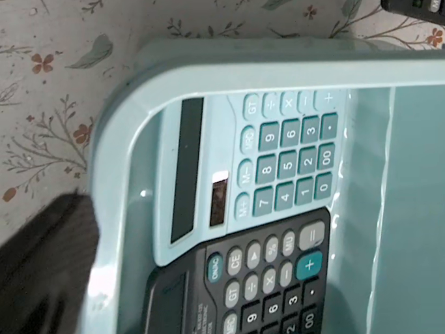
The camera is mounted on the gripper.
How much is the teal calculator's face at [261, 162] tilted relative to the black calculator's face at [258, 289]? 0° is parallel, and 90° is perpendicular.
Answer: 2 degrees.
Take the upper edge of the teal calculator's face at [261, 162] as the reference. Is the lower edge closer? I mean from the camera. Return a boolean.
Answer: False
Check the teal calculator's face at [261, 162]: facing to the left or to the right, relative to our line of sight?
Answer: Right.
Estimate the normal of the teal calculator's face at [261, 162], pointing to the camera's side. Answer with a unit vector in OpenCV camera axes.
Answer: x=0.44, y=0.41, z=-0.80
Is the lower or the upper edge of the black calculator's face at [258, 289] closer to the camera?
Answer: Upper.
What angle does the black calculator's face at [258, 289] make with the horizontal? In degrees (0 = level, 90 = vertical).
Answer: 9 degrees.
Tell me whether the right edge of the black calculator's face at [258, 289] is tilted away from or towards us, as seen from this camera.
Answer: Away.
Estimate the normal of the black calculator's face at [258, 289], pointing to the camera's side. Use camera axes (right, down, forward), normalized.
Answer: x=0.41, y=0.44, z=-0.80
